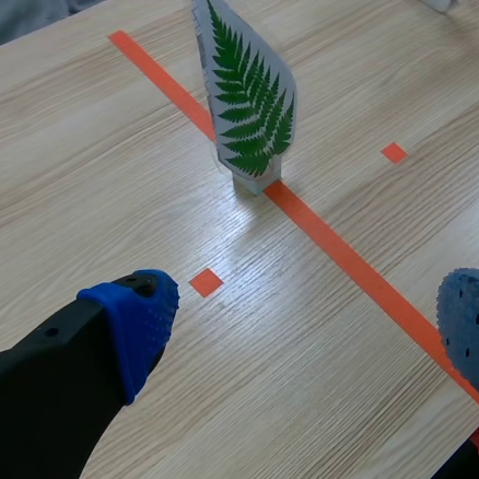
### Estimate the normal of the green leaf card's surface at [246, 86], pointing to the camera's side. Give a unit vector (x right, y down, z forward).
x=0.59, y=0.41, z=-0.69

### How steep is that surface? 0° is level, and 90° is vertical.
70 degrees.

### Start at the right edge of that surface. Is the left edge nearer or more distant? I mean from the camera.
Nearer.

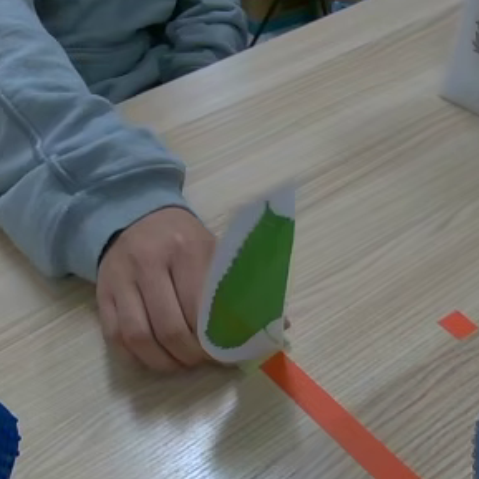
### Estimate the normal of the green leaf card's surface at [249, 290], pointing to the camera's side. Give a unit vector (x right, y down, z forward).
x=0.59, y=0.48, z=-0.65

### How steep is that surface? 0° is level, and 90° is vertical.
88 degrees.

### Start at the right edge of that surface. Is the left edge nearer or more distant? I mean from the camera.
Nearer.

